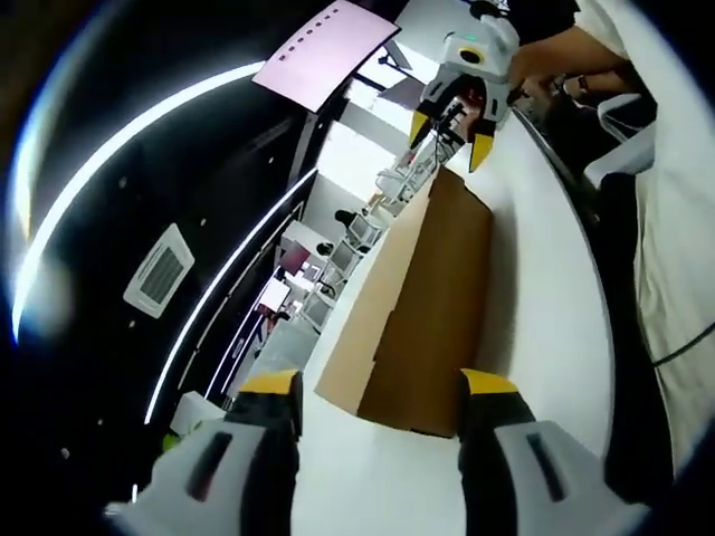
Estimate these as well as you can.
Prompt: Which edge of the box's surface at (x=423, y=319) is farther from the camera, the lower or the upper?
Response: upper

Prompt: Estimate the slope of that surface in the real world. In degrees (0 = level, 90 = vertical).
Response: 88°

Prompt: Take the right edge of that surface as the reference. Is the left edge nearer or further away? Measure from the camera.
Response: nearer

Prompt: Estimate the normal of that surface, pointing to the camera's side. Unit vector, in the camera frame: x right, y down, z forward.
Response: (0.38, -0.37, -0.85)

